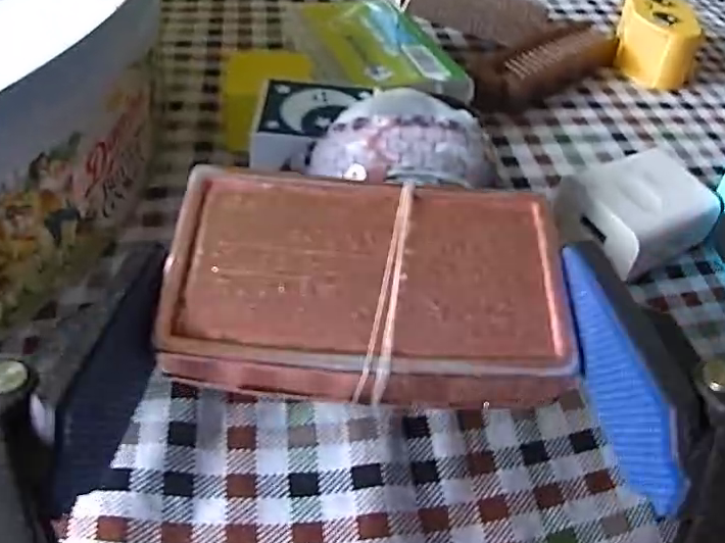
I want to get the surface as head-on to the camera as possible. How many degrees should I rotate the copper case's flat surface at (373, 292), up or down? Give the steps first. Normal (right, down, forward): [0.05, -0.52, -0.85]
Result: turn it down by 29°
